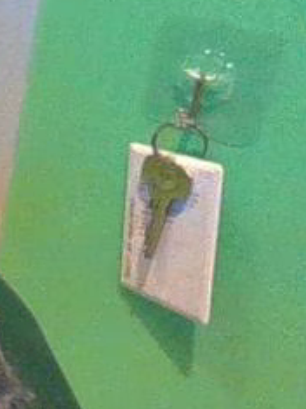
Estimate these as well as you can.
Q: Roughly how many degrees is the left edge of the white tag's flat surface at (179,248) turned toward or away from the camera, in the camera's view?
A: away by 36°
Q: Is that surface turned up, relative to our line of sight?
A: no
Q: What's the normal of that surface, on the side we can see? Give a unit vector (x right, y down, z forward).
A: [-0.59, 0.21, -0.78]
